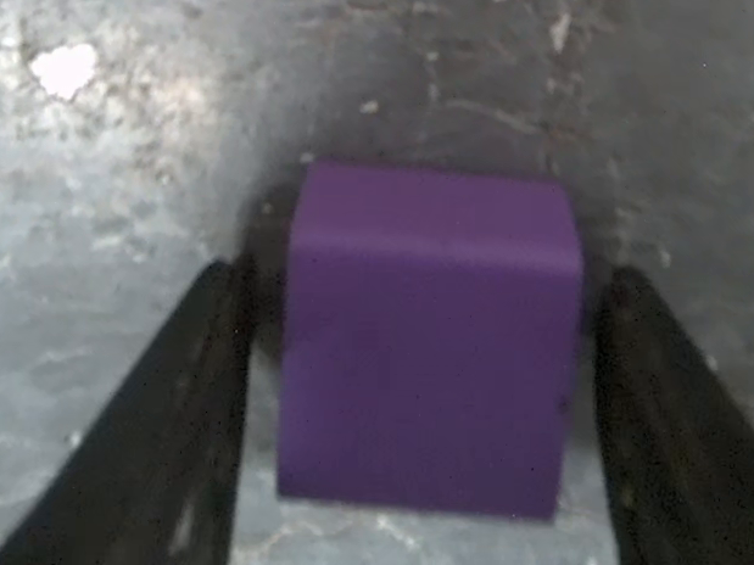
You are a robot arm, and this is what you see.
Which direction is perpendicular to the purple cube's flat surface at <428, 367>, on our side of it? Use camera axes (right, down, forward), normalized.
(-0.08, 0.54, -0.84)

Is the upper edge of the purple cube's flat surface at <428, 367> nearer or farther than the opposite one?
nearer

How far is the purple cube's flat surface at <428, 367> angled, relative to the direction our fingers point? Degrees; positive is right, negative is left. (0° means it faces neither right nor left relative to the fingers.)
-2

